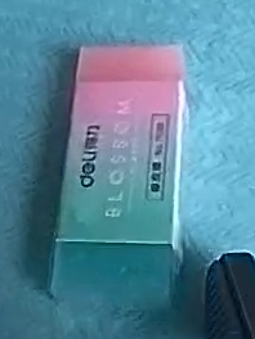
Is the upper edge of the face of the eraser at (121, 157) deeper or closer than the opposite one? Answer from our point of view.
Deeper.
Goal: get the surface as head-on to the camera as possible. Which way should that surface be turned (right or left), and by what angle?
Turn it right by 9°.
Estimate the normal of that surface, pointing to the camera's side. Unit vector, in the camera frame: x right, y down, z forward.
[-0.13, -0.45, -0.88]
